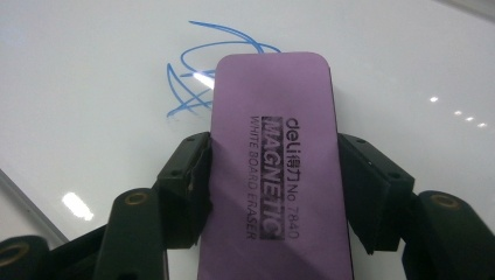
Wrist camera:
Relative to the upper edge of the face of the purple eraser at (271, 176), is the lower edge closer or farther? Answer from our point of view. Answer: Closer
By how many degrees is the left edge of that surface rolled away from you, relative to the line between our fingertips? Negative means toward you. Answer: 5
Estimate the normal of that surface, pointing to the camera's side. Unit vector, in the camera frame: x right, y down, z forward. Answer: x=-0.08, y=-0.29, z=-0.95
